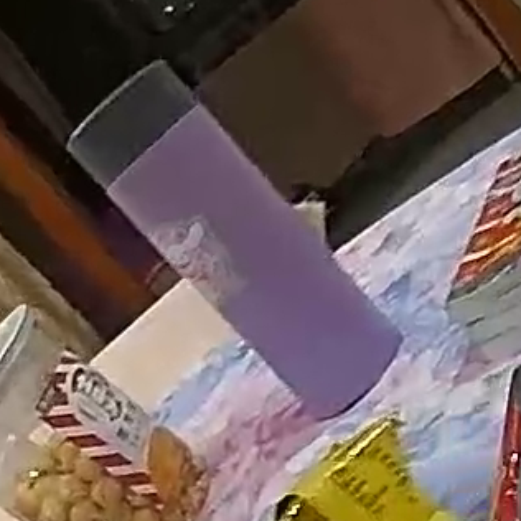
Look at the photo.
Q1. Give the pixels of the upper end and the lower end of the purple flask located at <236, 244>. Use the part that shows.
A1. <110, 94> and <366, 393>

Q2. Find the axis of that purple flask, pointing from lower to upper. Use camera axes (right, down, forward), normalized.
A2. (-0.65, -0.75, -0.13)

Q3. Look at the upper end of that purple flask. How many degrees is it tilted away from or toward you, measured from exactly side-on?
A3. Toward by 6 deg

